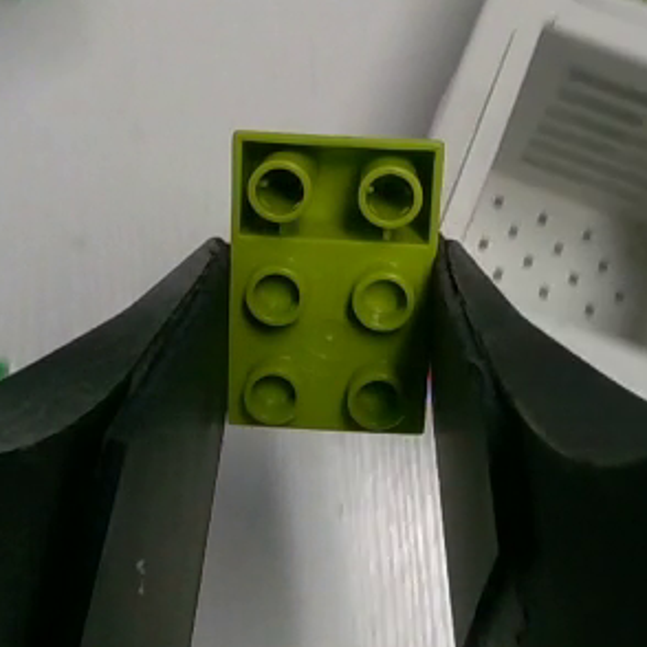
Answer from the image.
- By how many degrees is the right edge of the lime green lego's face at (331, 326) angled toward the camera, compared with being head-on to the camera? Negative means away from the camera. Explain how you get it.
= Normal (right, down, forward): [-0.02, 0.25, -0.97]
Result: 1
